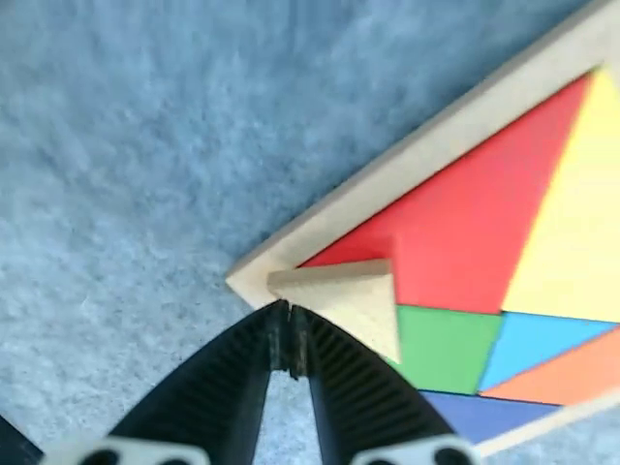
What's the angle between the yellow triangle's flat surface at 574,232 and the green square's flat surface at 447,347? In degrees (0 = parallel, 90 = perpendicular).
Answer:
1°
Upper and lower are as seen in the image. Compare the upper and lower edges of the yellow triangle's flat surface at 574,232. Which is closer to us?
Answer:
upper
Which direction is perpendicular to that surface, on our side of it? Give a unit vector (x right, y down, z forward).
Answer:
x=-0.06, y=0.49, z=-0.87
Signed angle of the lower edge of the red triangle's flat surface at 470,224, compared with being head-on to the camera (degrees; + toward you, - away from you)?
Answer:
-29
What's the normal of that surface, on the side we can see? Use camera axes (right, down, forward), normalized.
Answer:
x=-0.08, y=0.49, z=-0.87
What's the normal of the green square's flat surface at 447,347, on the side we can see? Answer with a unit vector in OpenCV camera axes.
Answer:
x=-0.08, y=0.49, z=-0.87
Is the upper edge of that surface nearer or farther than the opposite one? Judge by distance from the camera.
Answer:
nearer
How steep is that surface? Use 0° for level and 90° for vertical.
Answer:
0°
